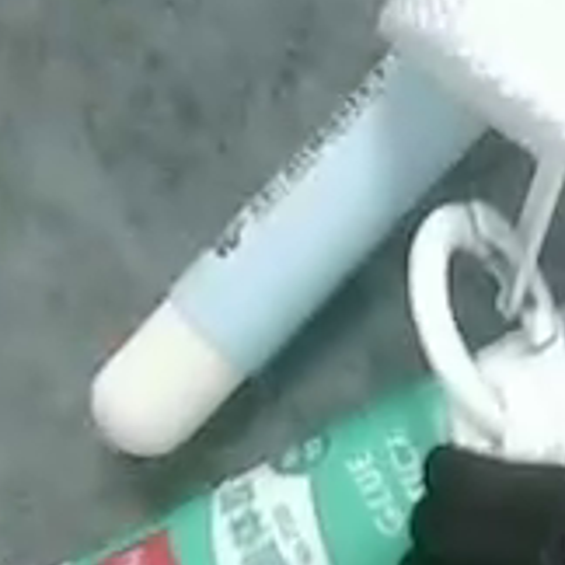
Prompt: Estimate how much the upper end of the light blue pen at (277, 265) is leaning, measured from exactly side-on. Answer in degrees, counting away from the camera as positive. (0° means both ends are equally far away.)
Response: -6

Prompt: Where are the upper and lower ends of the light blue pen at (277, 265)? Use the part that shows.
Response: (443, 83) and (112, 444)

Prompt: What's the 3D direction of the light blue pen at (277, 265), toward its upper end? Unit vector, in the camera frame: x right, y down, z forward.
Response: (0.68, -0.73, -0.11)

